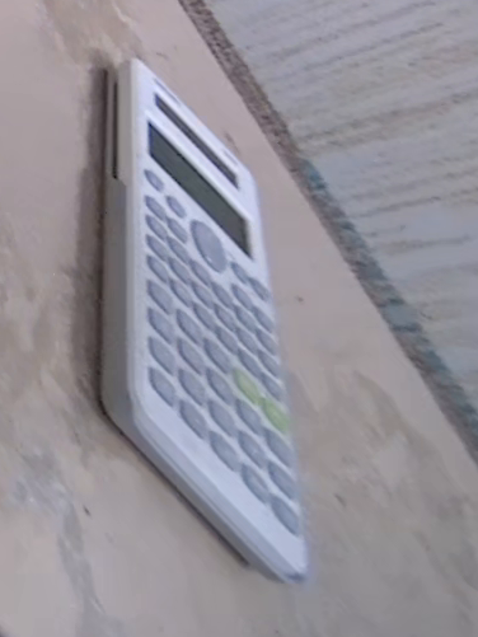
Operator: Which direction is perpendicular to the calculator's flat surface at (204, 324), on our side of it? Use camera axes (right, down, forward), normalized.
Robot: x=0.87, y=-0.29, z=-0.39
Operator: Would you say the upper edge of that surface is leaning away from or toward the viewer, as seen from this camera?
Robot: away
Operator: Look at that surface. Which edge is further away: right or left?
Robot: right
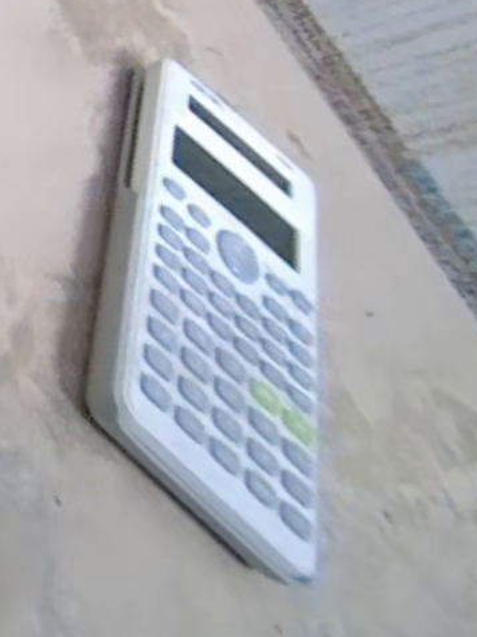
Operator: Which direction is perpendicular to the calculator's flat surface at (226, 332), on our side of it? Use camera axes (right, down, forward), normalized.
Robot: x=0.85, y=-0.25, z=-0.46
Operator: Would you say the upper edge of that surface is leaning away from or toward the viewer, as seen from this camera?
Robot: away
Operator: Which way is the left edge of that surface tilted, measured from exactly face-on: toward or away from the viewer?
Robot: toward
